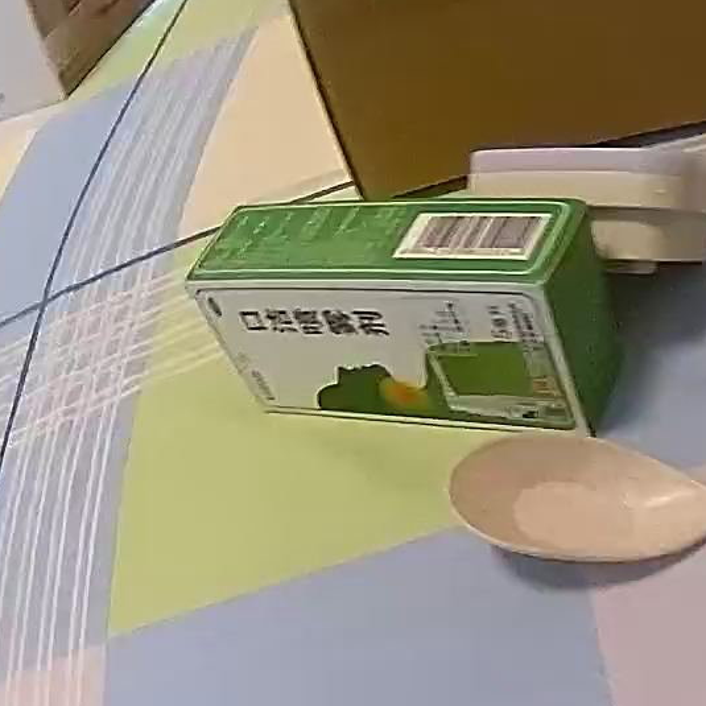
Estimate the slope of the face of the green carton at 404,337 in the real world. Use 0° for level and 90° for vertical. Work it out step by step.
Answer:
Normal (right, down, forward): (-0.41, 0.74, -0.54)
Up: (-0.39, -0.67, -0.64)
Result: 89 degrees
